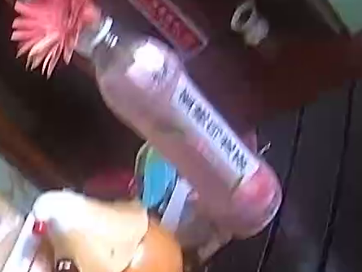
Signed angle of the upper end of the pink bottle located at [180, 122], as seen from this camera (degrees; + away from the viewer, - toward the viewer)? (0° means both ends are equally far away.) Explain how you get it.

Ends: upper [87, 25]; lower [266, 225]
Axis, lower to upper (right, down, forward): x=-0.65, y=-0.69, z=-0.31
Result: -18

